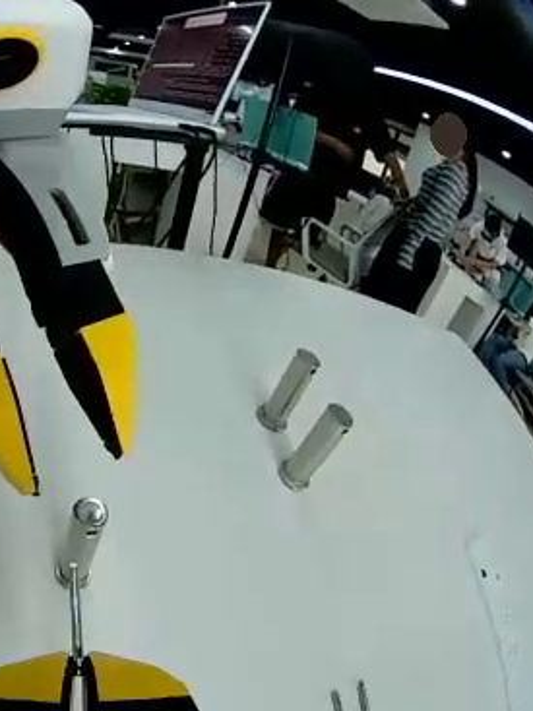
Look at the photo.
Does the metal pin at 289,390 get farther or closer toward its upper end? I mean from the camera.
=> Closer
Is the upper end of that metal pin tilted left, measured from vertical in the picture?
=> No
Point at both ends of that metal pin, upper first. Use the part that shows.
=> 310,353 and 266,426
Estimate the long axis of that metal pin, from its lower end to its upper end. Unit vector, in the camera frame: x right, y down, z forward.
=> (0.43, -0.79, -0.44)
